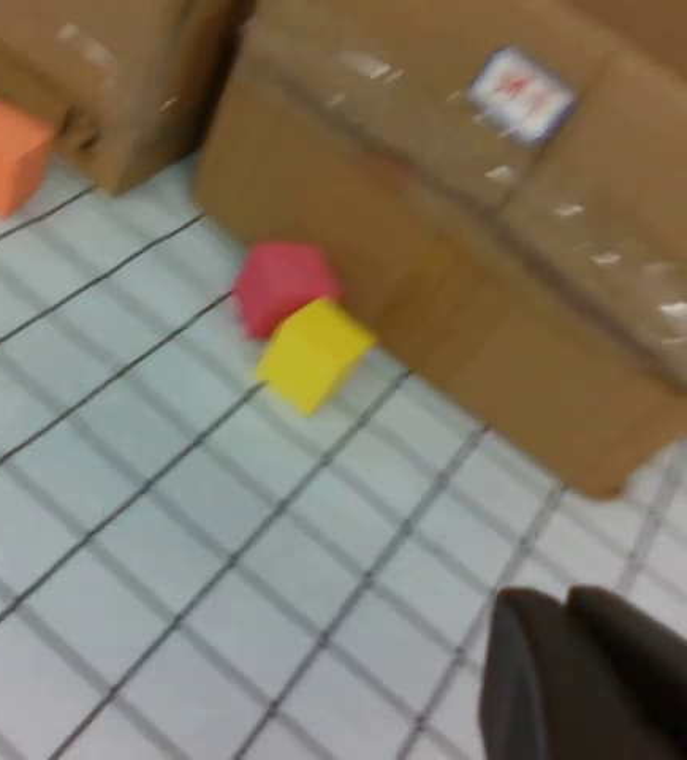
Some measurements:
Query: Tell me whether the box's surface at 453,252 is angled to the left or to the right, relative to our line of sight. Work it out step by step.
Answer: Normal (right, down, forward): [-0.47, 0.56, -0.68]
Result: to the left
